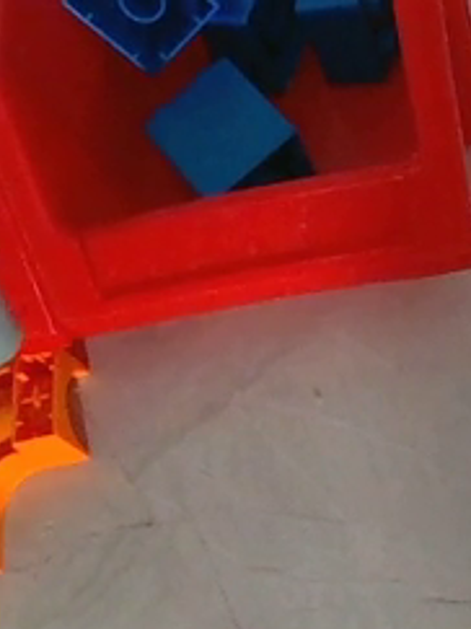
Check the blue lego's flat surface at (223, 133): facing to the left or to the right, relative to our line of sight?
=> Left.
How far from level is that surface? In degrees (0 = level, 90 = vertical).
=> 3 deg.
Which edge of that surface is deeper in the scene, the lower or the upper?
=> Upper.
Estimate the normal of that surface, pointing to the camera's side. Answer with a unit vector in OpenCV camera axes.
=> x=-0.37, y=-0.43, z=-0.82
